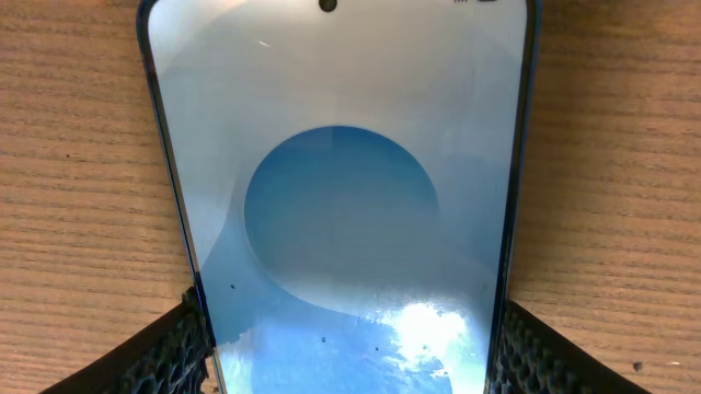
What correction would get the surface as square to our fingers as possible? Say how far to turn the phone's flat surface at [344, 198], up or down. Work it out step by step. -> Normal (right, down, forward): (-0.07, 0.34, -0.94)
Fingers: (0.01, -0.44, 0.90)
Result: Turn it 6 deg down.
